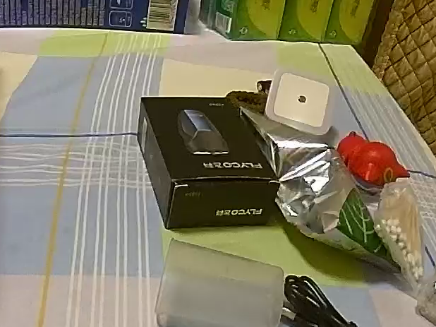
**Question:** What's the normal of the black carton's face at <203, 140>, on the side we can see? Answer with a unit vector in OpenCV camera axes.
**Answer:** (0.16, -0.83, -0.54)

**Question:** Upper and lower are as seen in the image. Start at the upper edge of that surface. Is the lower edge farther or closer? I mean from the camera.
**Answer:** closer

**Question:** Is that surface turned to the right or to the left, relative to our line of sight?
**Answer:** to the right

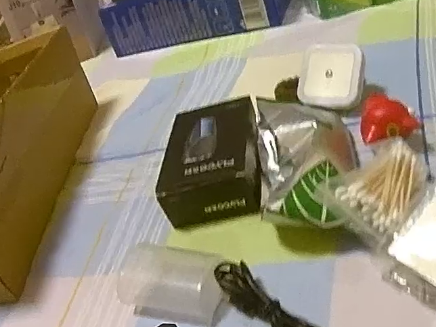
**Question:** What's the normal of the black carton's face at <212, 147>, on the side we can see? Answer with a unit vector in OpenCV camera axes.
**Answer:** (-0.31, -0.77, -0.55)

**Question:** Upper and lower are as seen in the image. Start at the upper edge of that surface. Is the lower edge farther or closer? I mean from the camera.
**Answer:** closer

